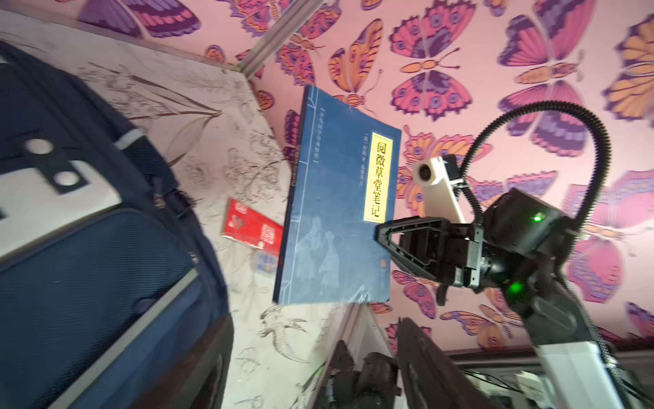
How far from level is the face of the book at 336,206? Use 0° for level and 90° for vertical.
34°.
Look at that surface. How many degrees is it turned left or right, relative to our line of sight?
Right by 36°.
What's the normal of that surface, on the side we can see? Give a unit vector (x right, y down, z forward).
(0.55, -0.01, -0.83)
